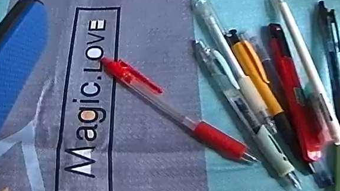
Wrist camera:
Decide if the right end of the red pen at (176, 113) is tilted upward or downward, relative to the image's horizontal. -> Down.
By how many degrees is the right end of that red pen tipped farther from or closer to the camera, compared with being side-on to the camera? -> Closer by 16°.
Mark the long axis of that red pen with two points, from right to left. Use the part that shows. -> (253, 164) and (104, 55)
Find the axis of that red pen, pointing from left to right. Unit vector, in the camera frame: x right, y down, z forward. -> (0.75, 0.59, -0.30)
